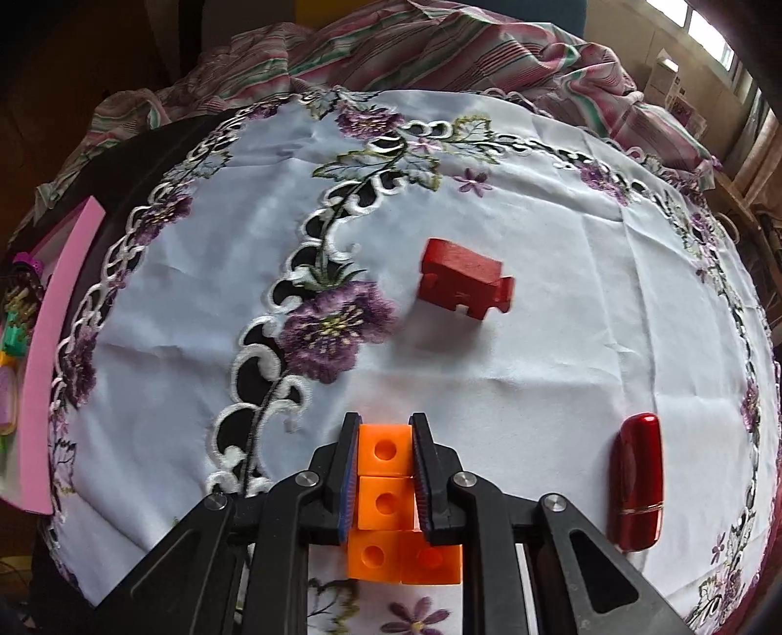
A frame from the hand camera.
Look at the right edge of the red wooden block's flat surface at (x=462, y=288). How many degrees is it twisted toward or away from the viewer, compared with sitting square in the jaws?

toward the viewer by 22°

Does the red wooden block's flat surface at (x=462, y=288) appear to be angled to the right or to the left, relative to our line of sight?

to the left

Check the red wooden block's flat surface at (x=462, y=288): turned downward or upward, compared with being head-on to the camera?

downward

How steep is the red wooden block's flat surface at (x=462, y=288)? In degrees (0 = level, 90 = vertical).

87°

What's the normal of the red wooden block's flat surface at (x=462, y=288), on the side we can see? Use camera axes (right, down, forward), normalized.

(-0.36, 0.80, -0.47)

